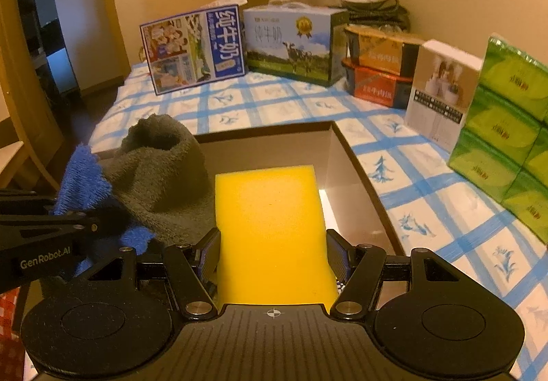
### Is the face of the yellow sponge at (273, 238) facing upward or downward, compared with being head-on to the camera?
up

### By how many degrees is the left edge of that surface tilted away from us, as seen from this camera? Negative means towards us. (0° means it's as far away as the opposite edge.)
1

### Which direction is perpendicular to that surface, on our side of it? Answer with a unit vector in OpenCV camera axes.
x=-0.02, y=-0.45, z=-0.89

